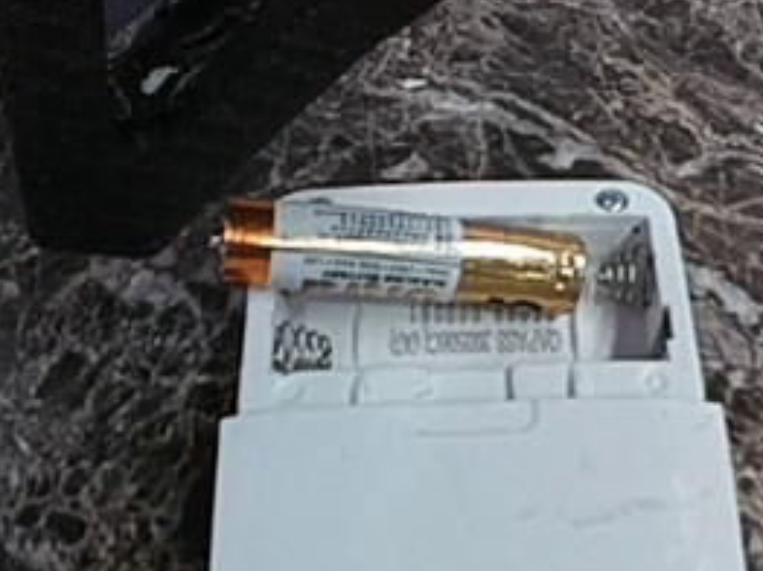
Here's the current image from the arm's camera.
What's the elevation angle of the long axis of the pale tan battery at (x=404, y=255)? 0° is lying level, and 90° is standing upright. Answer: 9°
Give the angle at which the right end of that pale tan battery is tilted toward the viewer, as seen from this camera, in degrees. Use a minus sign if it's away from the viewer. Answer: -5
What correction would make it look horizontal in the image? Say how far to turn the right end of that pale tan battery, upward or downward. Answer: turn it upward by 5°
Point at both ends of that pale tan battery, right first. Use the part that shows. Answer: (x=587, y=274) and (x=221, y=245)
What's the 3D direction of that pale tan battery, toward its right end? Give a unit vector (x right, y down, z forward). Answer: x=0.99, y=0.08, z=0.07
